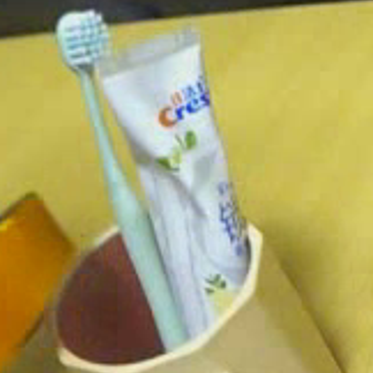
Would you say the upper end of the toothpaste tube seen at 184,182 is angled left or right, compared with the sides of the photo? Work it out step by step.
Ends: upper 150,34; lower 224,328
Result: Left.
